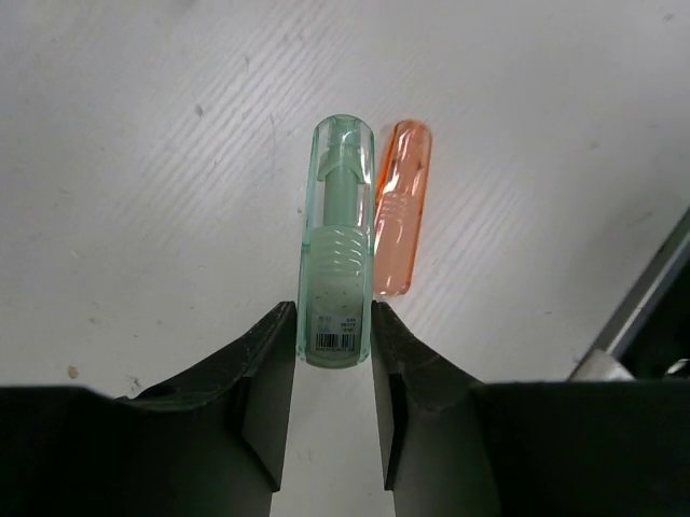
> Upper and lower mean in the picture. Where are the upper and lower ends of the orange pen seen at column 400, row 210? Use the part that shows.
column 408, row 120 and column 392, row 295
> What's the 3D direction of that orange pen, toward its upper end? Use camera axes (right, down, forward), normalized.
x=0.09, y=-1.00, z=0.02
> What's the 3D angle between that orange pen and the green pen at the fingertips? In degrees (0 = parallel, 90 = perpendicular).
5 deg
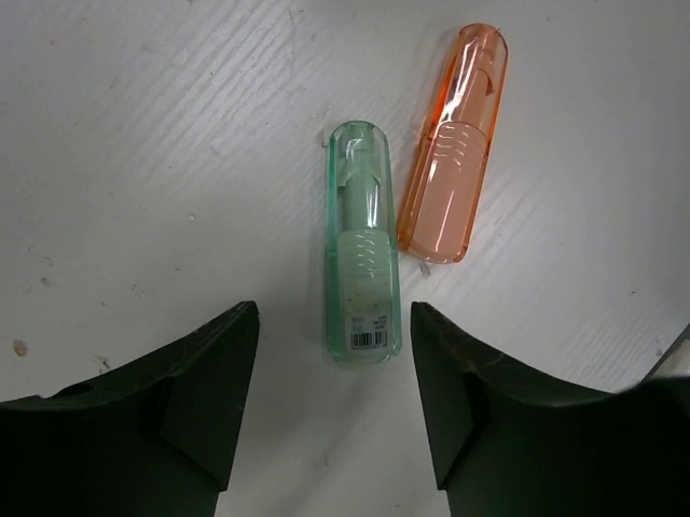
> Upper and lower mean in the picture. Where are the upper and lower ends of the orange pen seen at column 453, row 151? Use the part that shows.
column 486, row 25 and column 425, row 260
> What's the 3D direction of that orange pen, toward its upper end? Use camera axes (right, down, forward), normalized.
x=0.24, y=-0.97, z=-0.06
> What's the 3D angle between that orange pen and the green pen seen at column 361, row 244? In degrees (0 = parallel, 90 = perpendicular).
17 deg
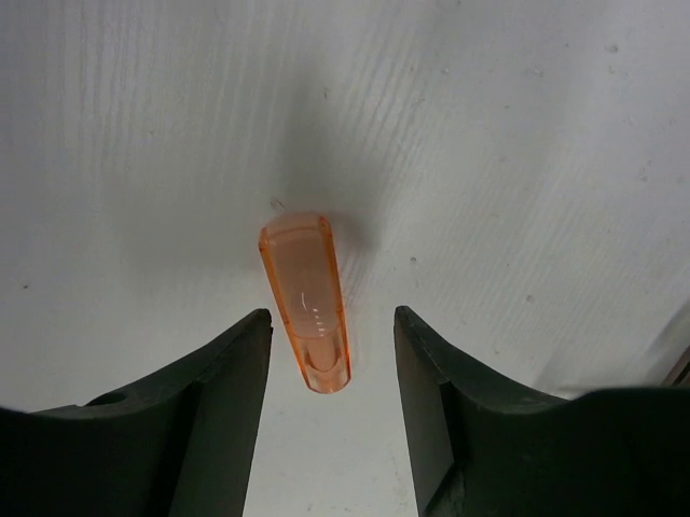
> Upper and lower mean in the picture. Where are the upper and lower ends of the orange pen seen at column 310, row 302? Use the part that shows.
column 291, row 213 and column 330, row 393
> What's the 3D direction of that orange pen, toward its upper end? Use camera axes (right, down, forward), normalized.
x=-0.13, y=-0.86, z=-0.49
